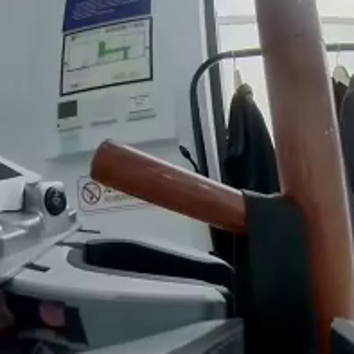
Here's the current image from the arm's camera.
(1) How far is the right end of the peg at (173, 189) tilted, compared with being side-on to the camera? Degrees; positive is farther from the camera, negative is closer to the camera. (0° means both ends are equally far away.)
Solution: 0
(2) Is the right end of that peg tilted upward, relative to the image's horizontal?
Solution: no
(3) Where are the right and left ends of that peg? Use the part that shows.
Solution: (249, 218) and (92, 156)
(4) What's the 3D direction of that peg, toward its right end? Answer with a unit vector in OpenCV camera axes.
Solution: (0.93, 0.37, -0.01)
